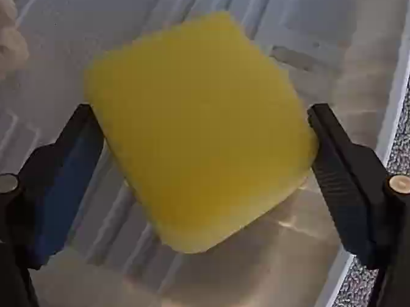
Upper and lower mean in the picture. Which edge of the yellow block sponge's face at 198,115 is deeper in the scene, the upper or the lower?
upper
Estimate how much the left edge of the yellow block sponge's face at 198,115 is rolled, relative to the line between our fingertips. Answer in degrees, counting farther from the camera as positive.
1
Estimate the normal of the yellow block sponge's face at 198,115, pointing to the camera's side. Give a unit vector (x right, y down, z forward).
[0.00, -0.39, -0.92]
